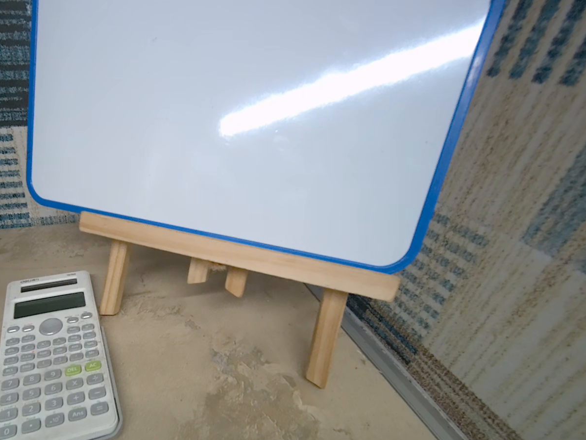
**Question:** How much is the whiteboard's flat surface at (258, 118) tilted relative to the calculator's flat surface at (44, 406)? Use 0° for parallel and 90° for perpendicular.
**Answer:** 67 degrees

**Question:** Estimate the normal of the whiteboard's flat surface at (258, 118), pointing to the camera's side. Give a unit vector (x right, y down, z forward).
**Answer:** [0.03, 0.03, -1.00]

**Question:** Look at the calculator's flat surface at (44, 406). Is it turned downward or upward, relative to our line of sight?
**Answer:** Up

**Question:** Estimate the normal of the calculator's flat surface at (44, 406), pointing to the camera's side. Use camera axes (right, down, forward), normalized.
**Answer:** [0.23, -0.89, -0.40]

